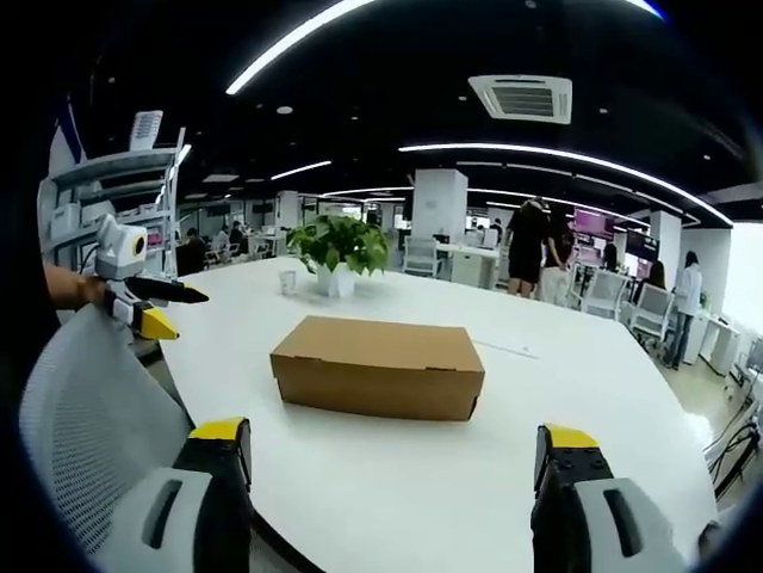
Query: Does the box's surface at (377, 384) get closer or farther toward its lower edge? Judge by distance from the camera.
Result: farther
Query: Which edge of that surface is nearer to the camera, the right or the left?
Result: the right edge
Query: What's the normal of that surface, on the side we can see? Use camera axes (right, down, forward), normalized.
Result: x=-0.12, y=0.26, z=-0.96
